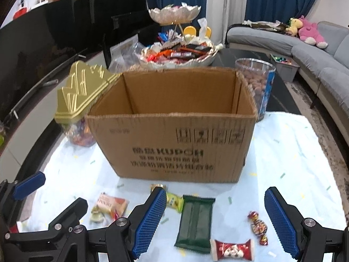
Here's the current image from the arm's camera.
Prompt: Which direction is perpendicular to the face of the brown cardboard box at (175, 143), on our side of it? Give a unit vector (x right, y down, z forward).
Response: (-0.16, 0.69, -0.71)

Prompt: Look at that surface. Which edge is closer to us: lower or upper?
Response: upper

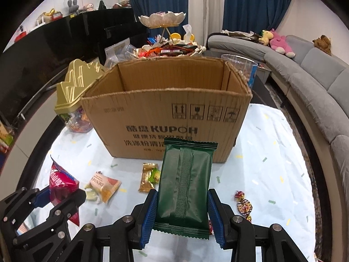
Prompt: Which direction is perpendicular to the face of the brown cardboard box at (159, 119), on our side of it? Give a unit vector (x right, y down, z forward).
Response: (-0.11, 0.72, -0.68)

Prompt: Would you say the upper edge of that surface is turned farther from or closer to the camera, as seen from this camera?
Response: closer

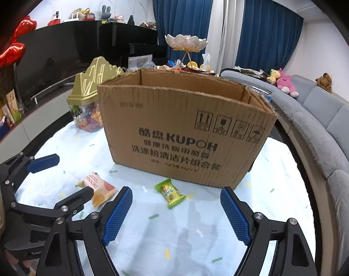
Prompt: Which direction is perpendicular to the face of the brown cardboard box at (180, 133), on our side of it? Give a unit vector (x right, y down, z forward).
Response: (-0.23, 0.58, -0.78)

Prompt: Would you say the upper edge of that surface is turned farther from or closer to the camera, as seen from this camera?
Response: closer

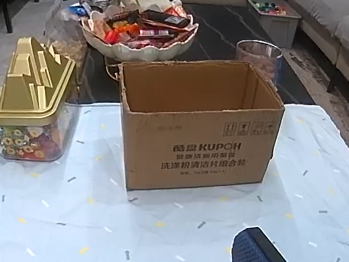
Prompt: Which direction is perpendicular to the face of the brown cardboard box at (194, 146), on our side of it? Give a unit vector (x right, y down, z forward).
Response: (0.15, 0.63, -0.77)

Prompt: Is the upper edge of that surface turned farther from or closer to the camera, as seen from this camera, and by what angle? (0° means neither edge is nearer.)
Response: closer by 42 degrees

